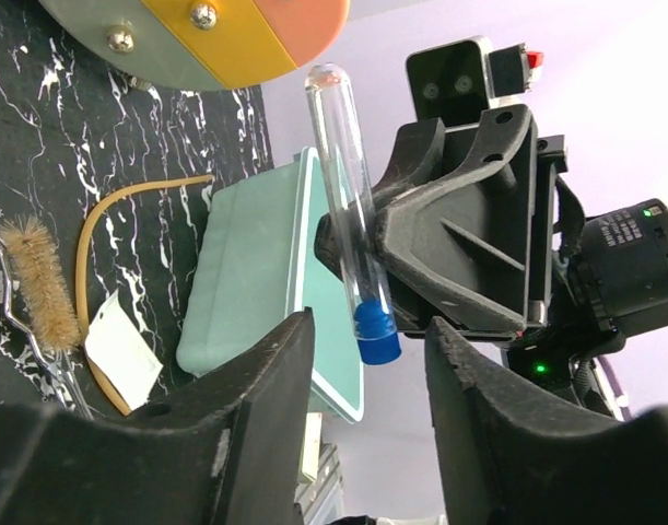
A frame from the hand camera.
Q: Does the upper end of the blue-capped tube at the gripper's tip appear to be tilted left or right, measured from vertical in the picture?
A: Left
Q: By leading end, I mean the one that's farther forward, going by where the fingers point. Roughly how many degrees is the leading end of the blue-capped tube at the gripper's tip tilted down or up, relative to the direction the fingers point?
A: Up by 57 degrees
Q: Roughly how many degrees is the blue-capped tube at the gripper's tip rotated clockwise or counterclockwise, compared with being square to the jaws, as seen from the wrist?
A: Counterclockwise by 12 degrees
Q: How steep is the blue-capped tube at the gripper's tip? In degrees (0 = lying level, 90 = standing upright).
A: 3 degrees
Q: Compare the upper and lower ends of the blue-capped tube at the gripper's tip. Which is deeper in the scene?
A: Lower
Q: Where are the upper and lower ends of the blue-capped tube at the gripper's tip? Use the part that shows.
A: x=322, y=64 and x=381, y=364
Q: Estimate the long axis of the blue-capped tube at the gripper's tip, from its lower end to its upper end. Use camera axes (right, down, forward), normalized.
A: (-0.20, -0.94, -0.27)
